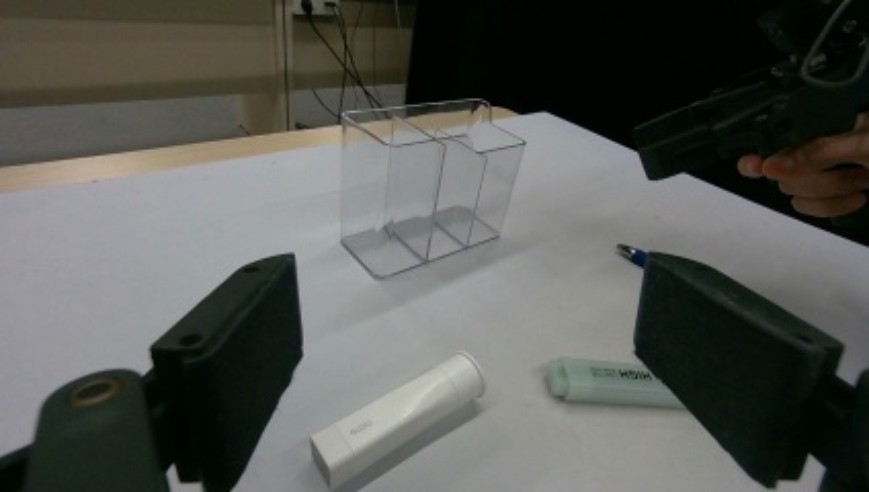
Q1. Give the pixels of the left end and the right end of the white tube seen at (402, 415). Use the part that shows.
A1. (318, 466) and (480, 368)

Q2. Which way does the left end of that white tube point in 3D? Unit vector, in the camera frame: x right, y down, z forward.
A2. (-0.79, 0.30, -0.54)

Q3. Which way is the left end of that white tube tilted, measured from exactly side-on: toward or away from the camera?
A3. Toward.

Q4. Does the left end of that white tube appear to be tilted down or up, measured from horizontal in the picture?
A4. Down.

